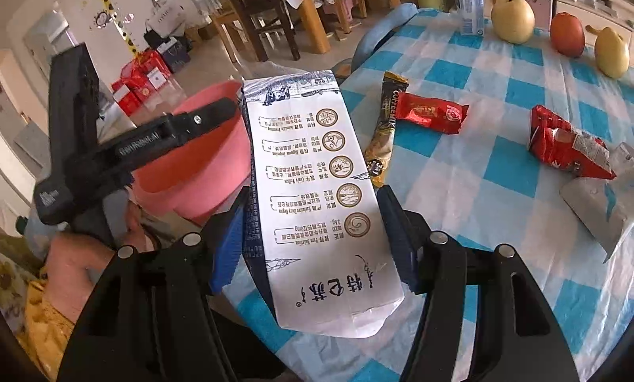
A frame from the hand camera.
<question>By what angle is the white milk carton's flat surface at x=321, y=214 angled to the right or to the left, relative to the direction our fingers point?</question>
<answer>3° to the right</answer>
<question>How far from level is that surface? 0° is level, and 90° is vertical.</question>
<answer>26°</answer>
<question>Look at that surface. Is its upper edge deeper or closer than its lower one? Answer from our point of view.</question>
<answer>deeper</answer>
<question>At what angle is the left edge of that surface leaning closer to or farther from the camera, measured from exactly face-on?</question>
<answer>3° closer to the camera</answer>
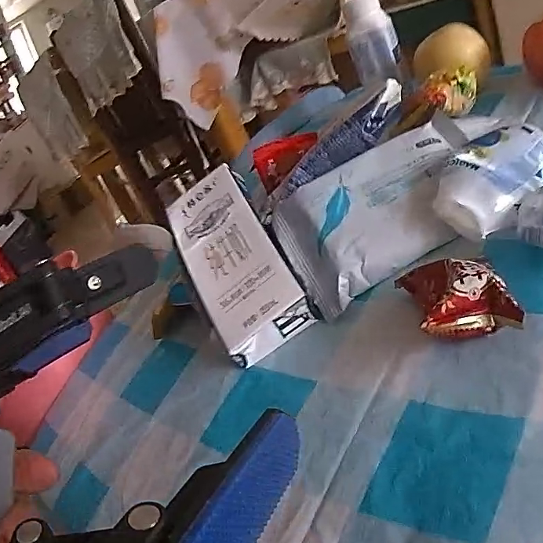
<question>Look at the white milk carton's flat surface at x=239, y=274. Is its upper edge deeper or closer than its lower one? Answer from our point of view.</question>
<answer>deeper</answer>
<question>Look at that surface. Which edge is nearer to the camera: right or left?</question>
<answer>the right edge</answer>
